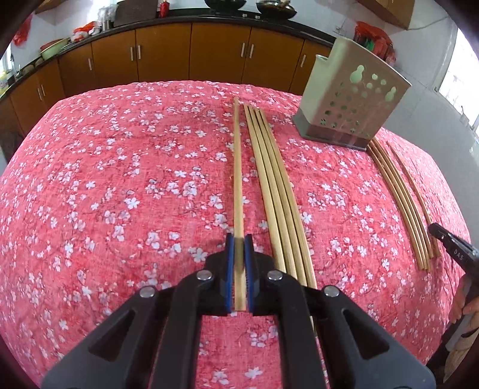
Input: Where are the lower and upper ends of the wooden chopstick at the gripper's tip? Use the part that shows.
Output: (x=240, y=310) and (x=236, y=97)
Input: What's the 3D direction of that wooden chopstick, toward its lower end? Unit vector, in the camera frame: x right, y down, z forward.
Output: x=0.02, y=0.81, z=-0.58
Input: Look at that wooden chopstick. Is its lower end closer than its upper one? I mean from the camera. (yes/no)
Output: yes
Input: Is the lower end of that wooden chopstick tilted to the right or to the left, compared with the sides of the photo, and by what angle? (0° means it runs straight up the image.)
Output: to the right by 1°
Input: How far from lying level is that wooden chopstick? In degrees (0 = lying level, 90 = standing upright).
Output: 1°
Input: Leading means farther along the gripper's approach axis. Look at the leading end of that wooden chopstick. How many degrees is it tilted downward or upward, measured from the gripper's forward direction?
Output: upward by 39°
